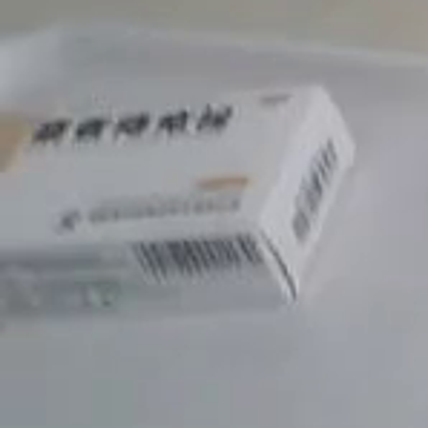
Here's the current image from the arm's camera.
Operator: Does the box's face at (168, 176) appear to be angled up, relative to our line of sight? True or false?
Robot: True
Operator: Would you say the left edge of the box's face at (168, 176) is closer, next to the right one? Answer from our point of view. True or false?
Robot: False
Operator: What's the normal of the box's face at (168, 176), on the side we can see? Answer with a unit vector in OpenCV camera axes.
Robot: (-0.34, -0.70, -0.63)
